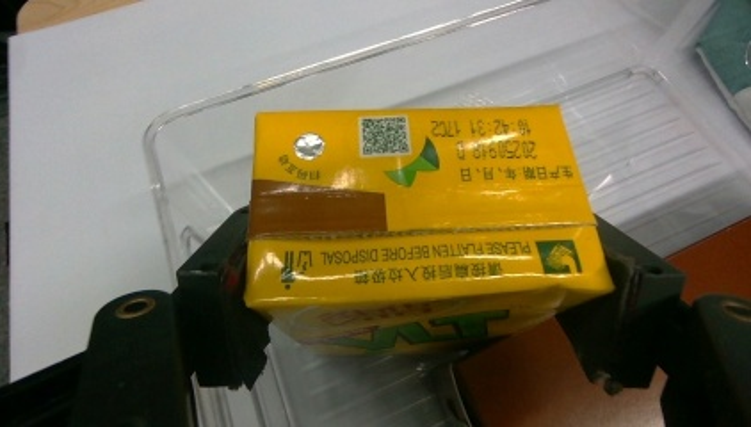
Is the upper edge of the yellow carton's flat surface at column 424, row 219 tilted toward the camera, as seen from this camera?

No.

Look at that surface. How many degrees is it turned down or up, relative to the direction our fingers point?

Up by 39°.

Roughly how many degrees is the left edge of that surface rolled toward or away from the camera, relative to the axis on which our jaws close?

Toward the camera by 1°.

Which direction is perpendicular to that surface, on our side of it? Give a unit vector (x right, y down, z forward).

(0.02, -0.36, -0.93)

